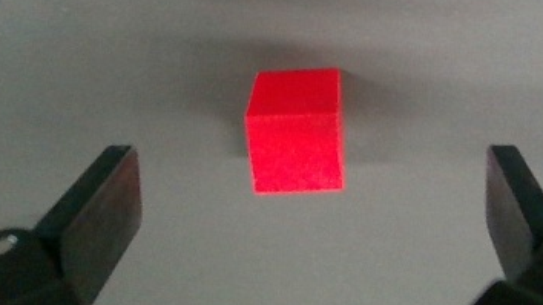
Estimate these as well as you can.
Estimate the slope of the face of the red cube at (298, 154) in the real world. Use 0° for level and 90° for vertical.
4°
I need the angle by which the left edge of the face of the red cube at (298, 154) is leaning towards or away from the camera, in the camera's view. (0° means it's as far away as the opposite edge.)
away from the camera by 5°
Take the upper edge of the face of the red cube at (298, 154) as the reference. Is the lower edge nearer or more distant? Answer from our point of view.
more distant
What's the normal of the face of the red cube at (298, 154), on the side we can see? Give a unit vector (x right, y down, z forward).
[-0.12, 0.51, -0.85]
